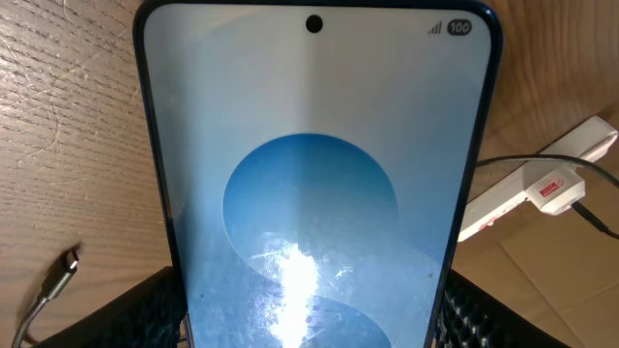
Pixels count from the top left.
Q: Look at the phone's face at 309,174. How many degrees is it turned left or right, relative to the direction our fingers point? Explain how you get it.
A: Normal (right, down, forward): [-0.05, 0.39, -0.92]
Fingers: [0.01, -0.44, 0.90]
Result: 2 degrees left
